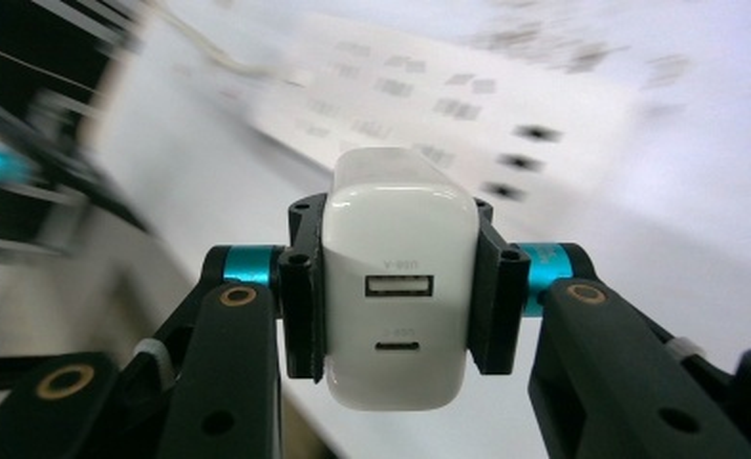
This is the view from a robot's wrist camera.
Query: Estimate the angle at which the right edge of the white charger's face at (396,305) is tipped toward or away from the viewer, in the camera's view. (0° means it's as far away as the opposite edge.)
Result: away by 7°
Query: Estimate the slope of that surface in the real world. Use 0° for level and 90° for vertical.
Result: 46°
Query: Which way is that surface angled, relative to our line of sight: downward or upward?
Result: down
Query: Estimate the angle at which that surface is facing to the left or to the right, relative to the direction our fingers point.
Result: 0°
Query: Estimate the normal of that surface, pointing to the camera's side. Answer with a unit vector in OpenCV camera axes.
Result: (0.07, 0.29, -0.96)
